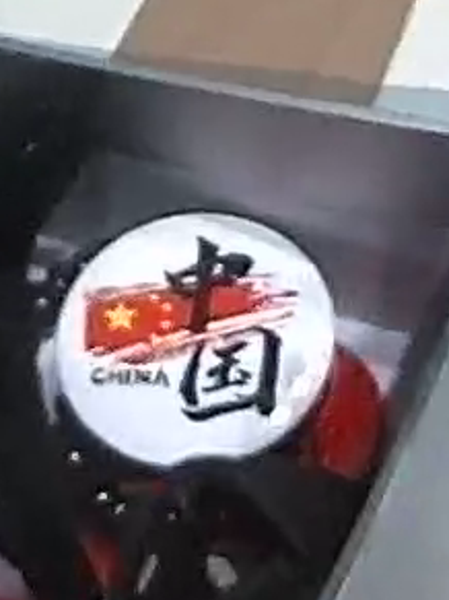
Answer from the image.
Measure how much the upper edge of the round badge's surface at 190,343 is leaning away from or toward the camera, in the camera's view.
away by 20°

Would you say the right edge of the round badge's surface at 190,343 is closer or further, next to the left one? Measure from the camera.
closer

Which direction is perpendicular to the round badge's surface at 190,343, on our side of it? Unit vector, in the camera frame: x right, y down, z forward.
x=-0.15, y=-0.37, z=-0.92

